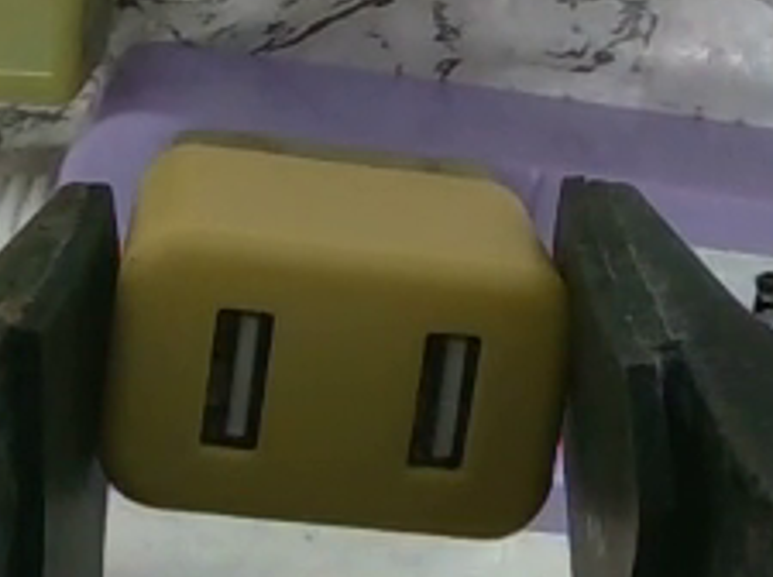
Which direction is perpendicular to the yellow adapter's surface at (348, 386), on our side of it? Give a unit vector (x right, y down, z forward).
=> x=0.00, y=0.37, z=-0.93
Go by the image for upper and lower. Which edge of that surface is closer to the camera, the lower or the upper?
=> the upper edge
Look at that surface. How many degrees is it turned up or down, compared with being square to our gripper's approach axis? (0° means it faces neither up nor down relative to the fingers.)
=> up by 39 degrees
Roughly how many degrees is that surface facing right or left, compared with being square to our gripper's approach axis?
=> right by 1 degree
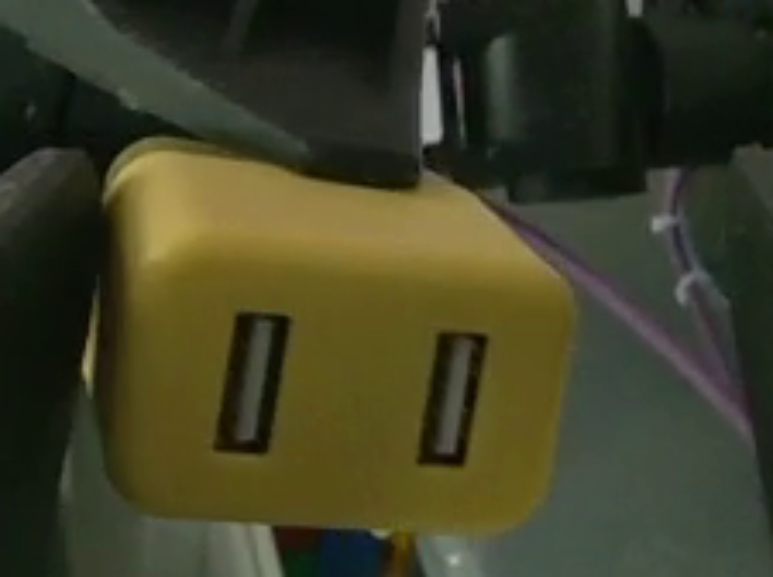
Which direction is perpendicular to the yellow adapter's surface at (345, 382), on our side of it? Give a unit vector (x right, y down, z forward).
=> x=0.11, y=0.27, z=-0.96
